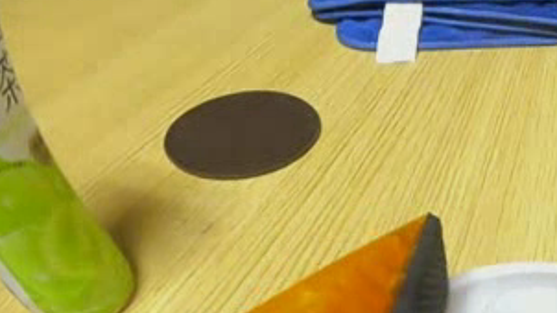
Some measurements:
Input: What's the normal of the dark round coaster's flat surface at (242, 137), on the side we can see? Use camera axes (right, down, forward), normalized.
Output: (-0.20, -0.79, -0.58)
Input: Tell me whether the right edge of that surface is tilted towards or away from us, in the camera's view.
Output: Towards
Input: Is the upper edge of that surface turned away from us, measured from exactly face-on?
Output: Yes
